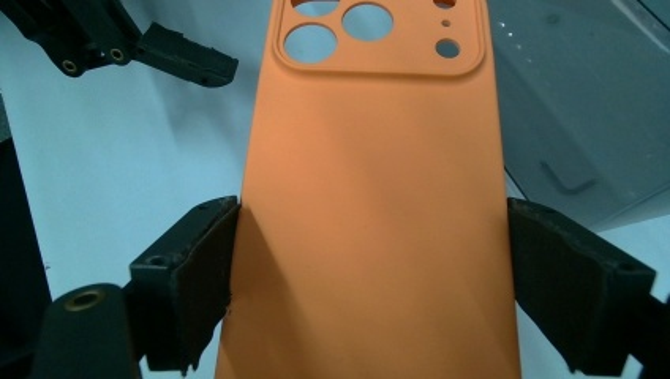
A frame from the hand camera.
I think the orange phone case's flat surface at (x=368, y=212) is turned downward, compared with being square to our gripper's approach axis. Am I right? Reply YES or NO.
NO
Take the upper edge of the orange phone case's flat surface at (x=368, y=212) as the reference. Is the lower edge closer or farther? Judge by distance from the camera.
closer
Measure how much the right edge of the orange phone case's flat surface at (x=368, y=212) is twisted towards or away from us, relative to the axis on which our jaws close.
3° towards
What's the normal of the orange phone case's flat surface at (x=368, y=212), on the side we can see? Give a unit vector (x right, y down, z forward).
[-0.04, -0.25, -0.97]
